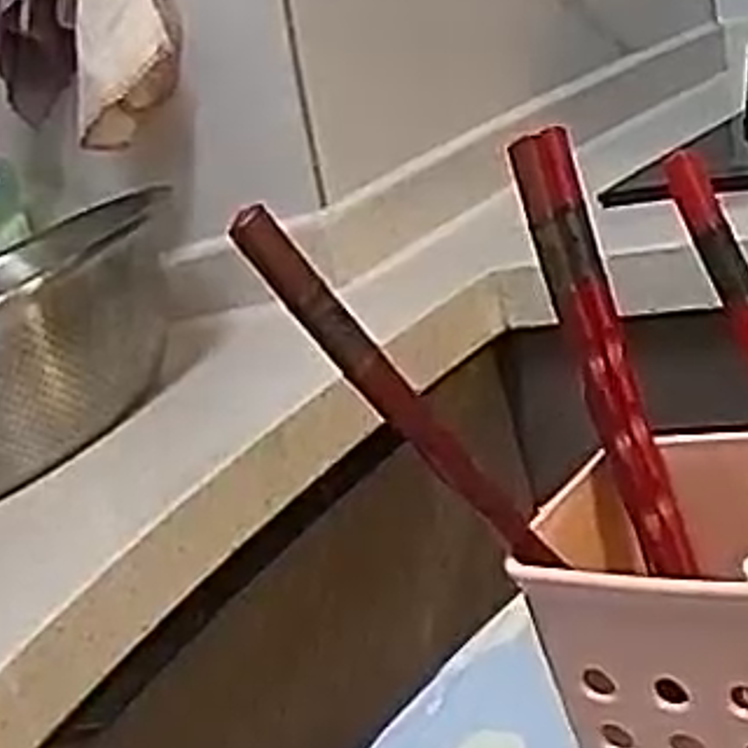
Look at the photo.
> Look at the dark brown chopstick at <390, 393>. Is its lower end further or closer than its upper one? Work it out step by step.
Ends: lower <552, 570>; upper <238, 212>
Axis, upper to lower (right, down, forward): (0.66, 0.69, 0.29)
Result: further
